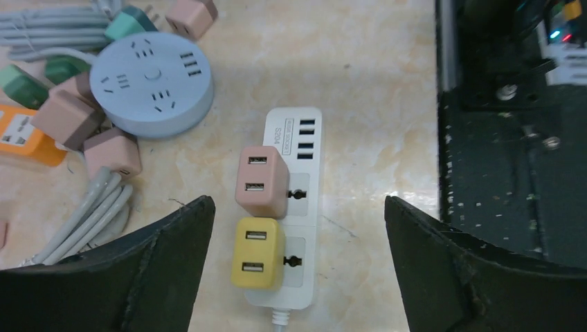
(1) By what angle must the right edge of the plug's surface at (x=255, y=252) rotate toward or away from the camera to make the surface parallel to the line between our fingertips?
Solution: Turn it 4 degrees away from the camera.
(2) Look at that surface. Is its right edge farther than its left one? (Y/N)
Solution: N
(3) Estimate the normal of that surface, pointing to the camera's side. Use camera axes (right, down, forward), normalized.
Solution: [-0.08, -0.37, -0.92]
